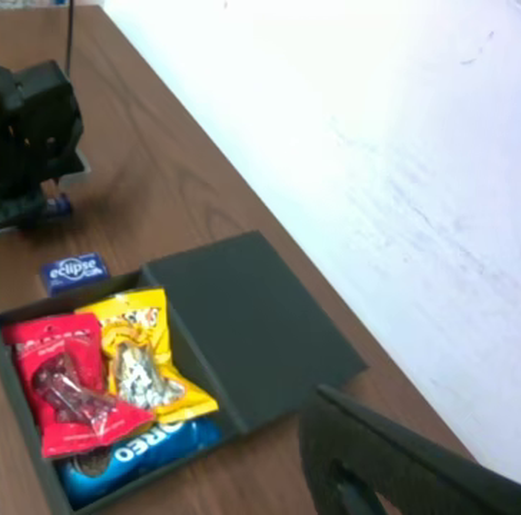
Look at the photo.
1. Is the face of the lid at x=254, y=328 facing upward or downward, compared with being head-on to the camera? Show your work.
Normal (right, down, forward): (0.46, -0.58, -0.67)
Result: Upward
